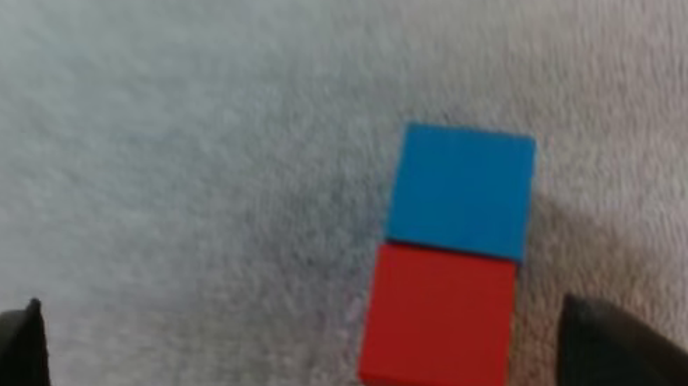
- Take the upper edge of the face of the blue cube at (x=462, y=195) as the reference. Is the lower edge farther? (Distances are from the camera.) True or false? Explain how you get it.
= Normal (right, down, forward): [-0.10, -0.42, -0.90]
Result: false
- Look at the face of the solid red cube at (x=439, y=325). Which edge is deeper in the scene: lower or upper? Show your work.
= Normal (right, down, forward): [-0.11, -0.41, -0.91]
Result: the upper edge
